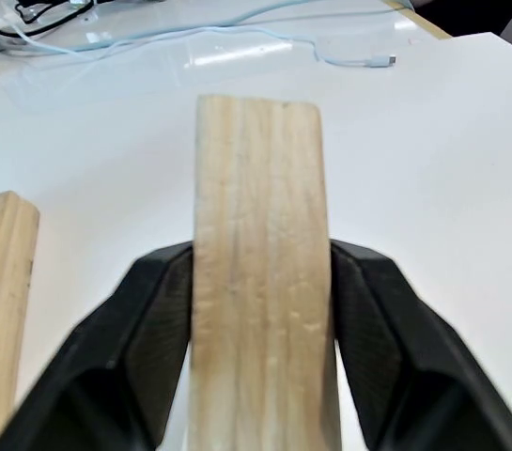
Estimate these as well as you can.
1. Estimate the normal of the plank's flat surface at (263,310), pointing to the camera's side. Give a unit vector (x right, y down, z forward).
[-0.01, -0.27, -0.96]
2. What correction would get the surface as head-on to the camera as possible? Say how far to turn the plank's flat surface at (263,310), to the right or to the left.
Turn it left by 1 degree.
